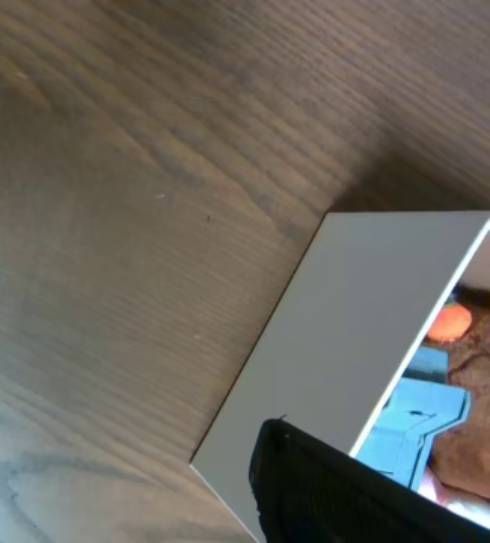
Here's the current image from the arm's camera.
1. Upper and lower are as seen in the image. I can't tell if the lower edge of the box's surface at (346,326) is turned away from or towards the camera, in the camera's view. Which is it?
towards
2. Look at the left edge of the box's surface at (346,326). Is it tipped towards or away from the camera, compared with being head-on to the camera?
away
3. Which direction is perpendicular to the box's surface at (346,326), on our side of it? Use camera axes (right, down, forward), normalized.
(-0.76, -0.45, -0.47)
